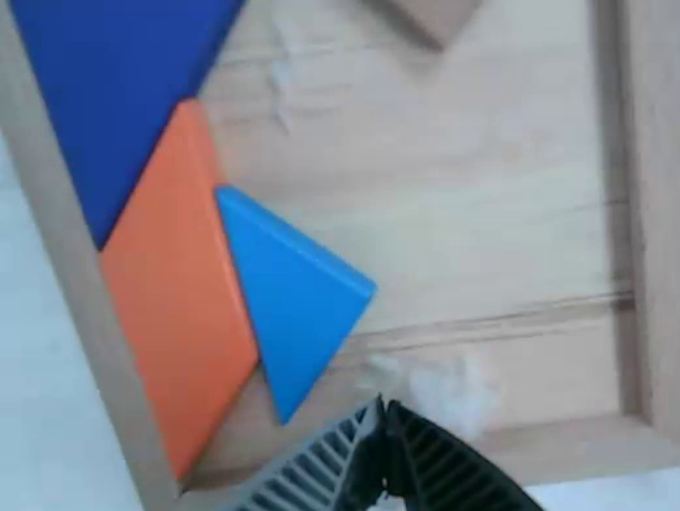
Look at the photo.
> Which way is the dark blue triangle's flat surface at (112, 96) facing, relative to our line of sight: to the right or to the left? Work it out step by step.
Normal (right, down, forward): (-0.13, 0.23, -0.97)
Result: To the left.
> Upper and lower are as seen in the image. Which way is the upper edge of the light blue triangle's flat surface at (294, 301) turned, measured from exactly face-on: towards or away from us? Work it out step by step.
Normal (right, down, forward): (-0.10, 0.29, -0.95)
Result: Towards us.
